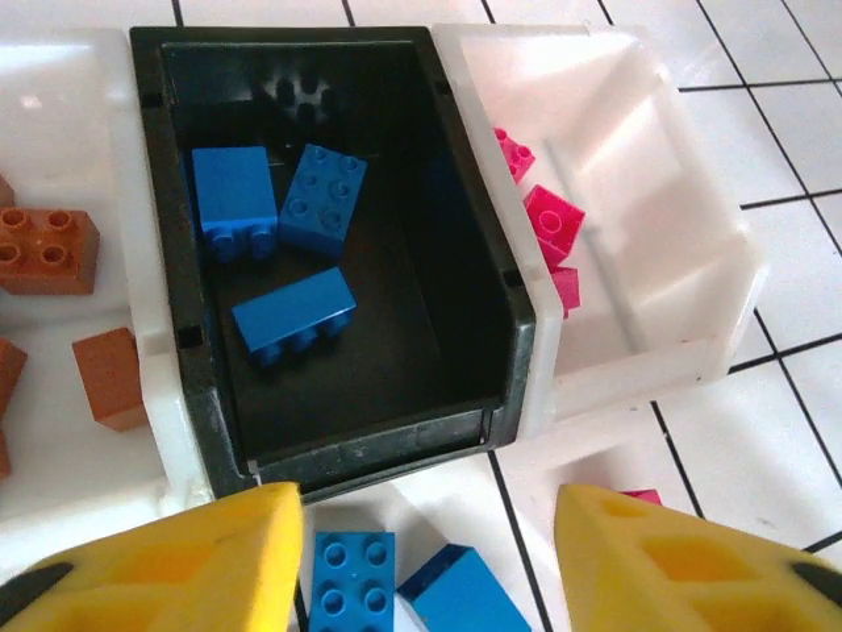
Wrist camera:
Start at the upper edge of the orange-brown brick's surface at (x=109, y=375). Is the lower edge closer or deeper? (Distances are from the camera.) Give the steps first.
Normal (right, down, forward): x=0.23, y=-0.33, z=-0.92
Result: Closer
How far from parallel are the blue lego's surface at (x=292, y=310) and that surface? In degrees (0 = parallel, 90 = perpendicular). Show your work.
Normal (right, down, forward): x=0.30, y=-0.27, z=-0.92
Other normal: x=0.23, y=-0.33, z=-0.92
Result: 5 deg
